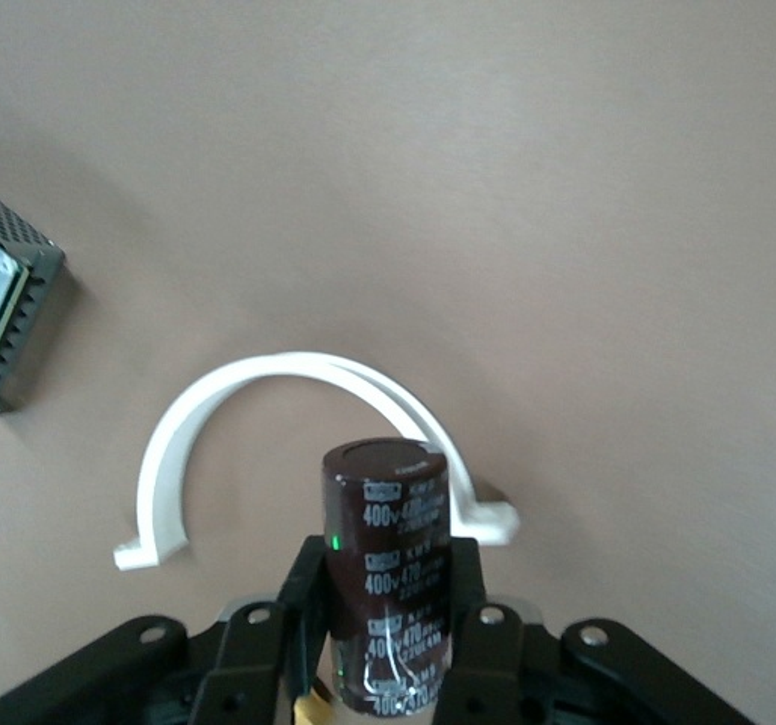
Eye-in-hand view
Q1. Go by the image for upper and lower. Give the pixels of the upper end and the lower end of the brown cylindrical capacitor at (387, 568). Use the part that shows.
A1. (378, 438) and (397, 716)

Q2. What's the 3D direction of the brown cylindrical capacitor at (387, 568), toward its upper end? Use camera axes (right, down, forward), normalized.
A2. [-0.06, -0.99, -0.14]

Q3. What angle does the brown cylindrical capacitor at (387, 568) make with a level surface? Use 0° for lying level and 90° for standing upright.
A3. 2 degrees.

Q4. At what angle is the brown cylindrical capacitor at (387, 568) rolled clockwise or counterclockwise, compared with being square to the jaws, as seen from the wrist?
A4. 2 degrees CCW.

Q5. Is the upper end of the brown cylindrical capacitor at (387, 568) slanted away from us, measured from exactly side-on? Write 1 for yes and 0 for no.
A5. 0

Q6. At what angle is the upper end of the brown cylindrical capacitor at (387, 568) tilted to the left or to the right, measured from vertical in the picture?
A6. 4 degrees left.

